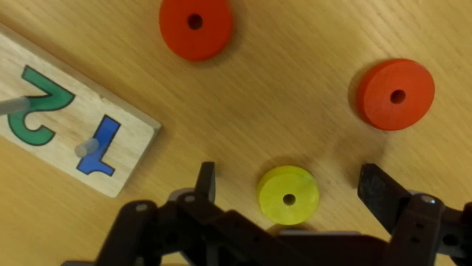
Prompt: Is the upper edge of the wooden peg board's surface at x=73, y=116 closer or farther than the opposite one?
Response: closer

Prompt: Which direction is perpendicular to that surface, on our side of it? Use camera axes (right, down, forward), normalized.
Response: (-0.04, 0.31, -0.95)

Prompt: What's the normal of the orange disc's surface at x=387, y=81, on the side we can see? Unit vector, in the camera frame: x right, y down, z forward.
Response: (-0.06, 0.29, -0.95)

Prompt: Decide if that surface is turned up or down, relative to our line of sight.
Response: down

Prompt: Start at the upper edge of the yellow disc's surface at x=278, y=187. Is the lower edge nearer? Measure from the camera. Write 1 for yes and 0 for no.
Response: 0

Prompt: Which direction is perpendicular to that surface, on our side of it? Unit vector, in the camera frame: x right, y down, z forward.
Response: (-0.03, 0.24, -0.97)

